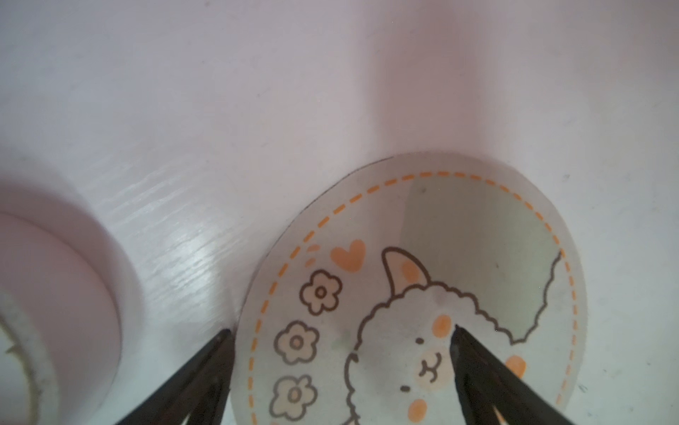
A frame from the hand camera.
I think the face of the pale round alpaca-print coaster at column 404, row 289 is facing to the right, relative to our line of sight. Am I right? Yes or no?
yes
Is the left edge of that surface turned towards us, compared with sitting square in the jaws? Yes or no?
yes
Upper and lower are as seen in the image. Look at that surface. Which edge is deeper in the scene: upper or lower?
lower
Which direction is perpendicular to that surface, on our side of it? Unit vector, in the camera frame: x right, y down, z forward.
[0.17, 0.13, -0.98]
